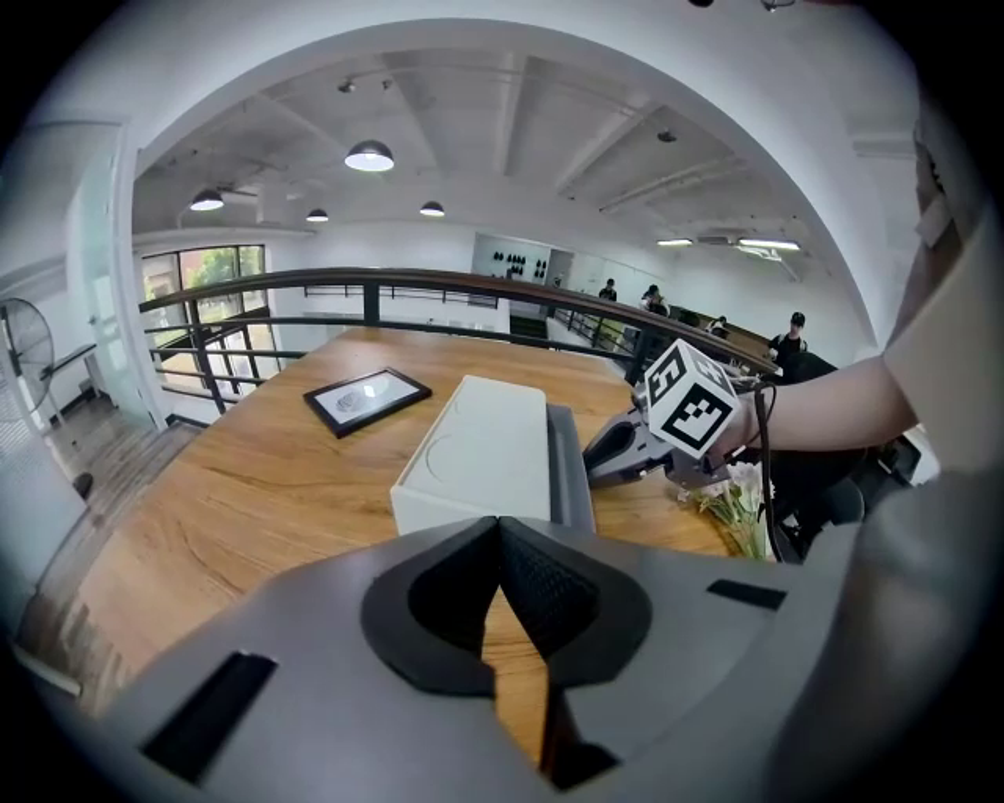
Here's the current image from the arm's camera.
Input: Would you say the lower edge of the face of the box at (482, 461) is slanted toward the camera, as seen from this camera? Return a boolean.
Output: True
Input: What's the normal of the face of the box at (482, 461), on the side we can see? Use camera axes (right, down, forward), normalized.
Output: [0.17, -0.84, -0.51]
